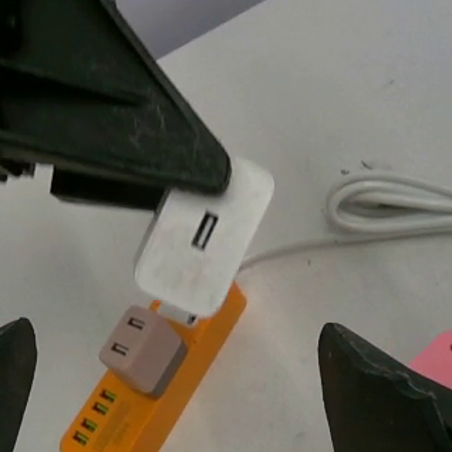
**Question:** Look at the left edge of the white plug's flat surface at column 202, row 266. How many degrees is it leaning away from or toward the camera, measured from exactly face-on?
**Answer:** 7° toward

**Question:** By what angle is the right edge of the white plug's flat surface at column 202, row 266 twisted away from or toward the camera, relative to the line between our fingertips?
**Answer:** 7° away

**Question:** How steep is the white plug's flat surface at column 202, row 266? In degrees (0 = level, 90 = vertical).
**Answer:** 46°

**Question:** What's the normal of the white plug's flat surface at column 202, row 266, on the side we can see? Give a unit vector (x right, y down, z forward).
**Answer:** [0.16, -0.04, -0.99]

